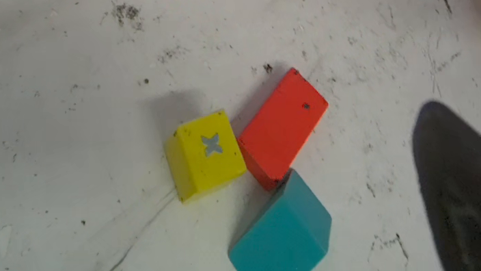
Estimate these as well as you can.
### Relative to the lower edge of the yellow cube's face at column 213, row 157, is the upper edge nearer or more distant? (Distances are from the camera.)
more distant

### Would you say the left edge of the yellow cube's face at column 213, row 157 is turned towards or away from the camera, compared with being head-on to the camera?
towards the camera

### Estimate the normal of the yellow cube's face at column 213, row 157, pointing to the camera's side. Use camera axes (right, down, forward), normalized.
(0.36, -0.25, -0.90)

